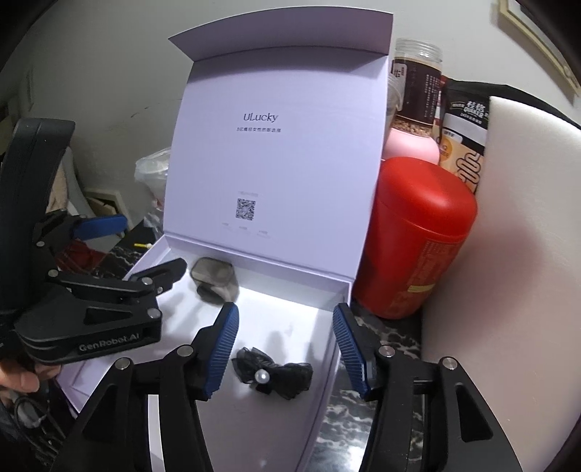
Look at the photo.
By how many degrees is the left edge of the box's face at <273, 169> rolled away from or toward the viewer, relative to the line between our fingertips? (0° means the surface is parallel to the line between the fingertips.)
Away by 16 degrees.

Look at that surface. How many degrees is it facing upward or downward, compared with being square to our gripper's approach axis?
Up by 2 degrees.

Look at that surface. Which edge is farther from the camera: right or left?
Left.

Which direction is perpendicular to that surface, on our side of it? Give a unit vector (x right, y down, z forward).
[-0.26, 0.16, -0.95]

